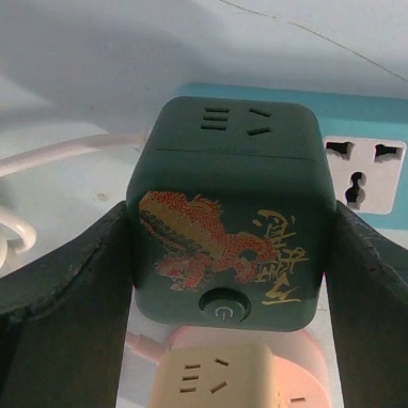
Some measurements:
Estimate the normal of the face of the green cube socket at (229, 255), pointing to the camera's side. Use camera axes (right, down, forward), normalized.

x=-0.12, y=0.56, z=-0.82

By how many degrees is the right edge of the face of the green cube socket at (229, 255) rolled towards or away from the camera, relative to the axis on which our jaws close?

towards by 3 deg

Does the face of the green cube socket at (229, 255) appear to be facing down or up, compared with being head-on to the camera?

down

